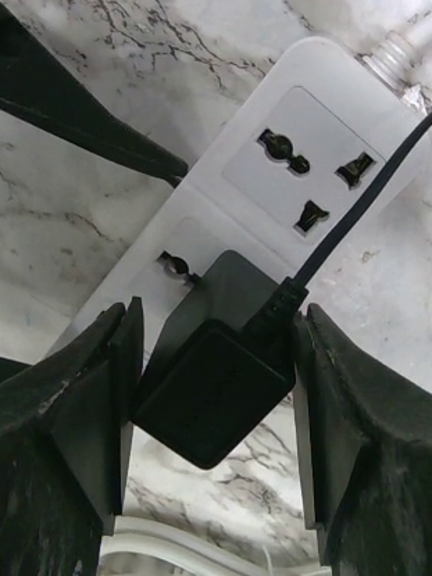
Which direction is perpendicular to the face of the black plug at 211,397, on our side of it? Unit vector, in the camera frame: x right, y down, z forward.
x=-0.05, y=0.36, z=-0.93
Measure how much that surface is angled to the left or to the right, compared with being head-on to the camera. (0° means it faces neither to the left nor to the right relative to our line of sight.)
left by 4°
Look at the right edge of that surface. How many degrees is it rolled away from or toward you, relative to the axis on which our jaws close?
0°
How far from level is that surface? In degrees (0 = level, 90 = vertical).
10°
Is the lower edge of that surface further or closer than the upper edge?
further
